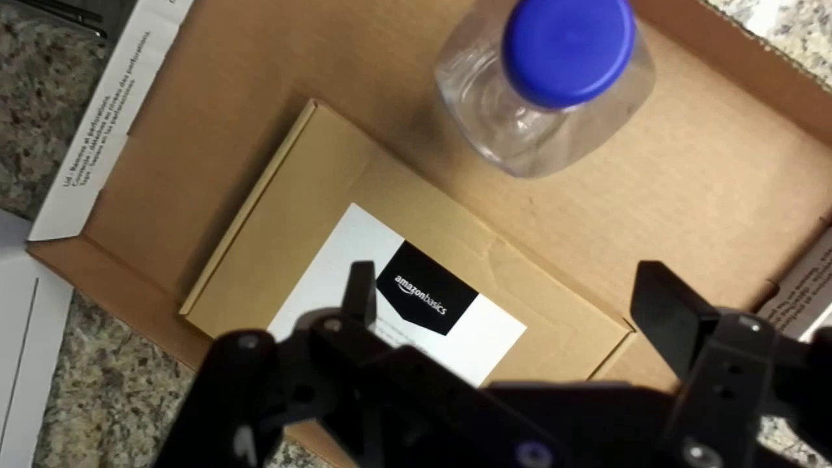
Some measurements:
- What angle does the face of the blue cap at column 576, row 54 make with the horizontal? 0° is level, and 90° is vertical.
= 3°
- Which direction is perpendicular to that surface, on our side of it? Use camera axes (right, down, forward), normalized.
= (-0.17, 0.20, -0.97)
